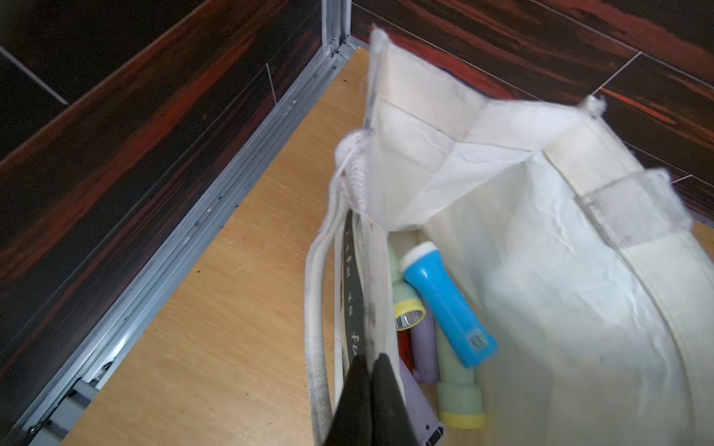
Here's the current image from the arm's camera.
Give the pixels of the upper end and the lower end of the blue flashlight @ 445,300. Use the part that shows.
413,248 and 482,362
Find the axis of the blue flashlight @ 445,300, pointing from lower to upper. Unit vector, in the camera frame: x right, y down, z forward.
(-0.53, -0.84, 0.10)
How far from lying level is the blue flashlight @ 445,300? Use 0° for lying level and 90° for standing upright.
9°.
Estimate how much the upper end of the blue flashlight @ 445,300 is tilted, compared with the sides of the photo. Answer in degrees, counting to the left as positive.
31
